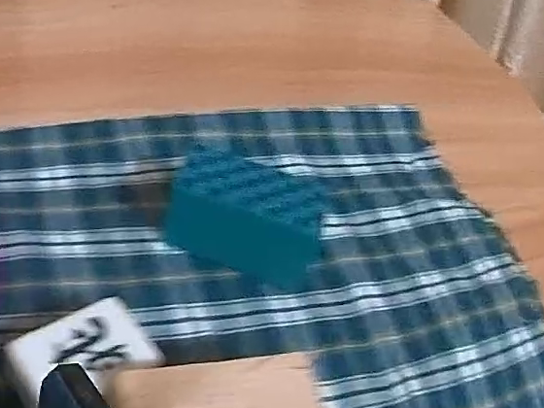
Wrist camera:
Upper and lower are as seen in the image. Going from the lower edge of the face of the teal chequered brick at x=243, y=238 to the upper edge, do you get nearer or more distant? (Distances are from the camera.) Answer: Nearer
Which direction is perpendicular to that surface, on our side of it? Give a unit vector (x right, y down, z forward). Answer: (-0.12, 0.57, -0.81)
